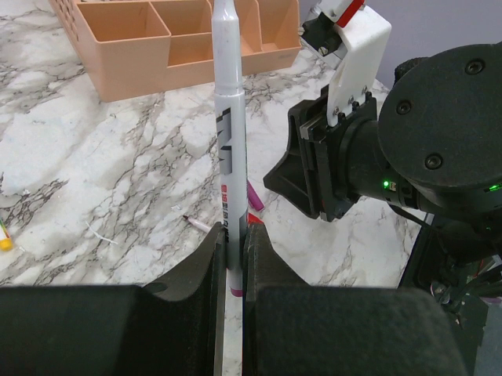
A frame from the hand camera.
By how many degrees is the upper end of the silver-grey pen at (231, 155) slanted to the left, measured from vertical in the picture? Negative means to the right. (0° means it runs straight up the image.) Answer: 3
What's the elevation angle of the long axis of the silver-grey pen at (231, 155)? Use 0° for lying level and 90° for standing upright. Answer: 55 degrees.
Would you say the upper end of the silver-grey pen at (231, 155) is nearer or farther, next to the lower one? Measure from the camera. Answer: Nearer.
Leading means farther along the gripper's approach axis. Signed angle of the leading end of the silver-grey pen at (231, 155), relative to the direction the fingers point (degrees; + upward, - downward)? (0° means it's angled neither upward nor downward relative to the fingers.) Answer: 71
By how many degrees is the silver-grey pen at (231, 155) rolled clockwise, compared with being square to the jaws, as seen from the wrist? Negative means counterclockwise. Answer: 0
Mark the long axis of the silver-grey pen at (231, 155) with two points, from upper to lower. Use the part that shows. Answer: (225, 0) and (238, 295)
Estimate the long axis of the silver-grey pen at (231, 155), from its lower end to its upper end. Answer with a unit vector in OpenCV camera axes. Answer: x=-0.01, y=-0.87, z=-0.50
